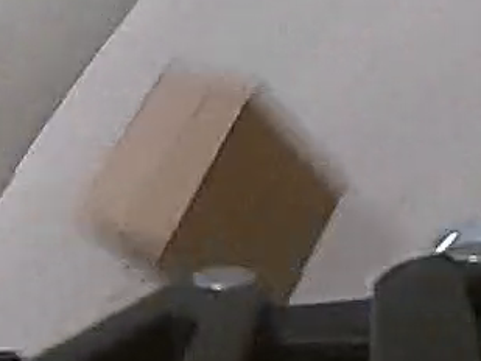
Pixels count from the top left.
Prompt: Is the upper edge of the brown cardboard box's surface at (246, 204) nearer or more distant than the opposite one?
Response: Nearer.

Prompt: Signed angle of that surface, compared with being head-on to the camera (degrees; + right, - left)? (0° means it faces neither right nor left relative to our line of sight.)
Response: 41

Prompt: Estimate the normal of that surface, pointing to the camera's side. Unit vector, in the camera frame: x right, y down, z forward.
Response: [0.63, 0.21, -0.75]

